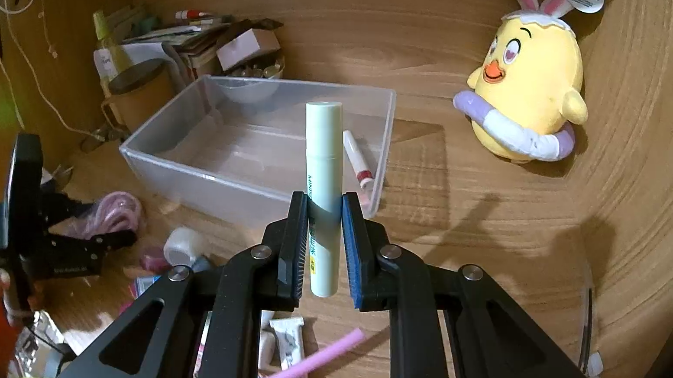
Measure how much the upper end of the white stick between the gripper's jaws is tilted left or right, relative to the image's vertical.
left by 1°
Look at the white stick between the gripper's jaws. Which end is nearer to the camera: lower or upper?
upper
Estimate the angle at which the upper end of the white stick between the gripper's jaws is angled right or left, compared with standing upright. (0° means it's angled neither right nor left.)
right by 5°
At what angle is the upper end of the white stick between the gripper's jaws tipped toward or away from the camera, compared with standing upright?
away by 24°
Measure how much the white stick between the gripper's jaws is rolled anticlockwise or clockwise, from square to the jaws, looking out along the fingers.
anticlockwise by 1°
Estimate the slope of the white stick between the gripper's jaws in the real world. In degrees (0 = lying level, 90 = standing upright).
65°
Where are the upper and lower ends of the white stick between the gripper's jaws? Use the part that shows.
x=323, y=102 and x=326, y=297
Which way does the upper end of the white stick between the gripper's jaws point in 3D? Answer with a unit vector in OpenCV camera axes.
(0.00, -0.90, -0.43)
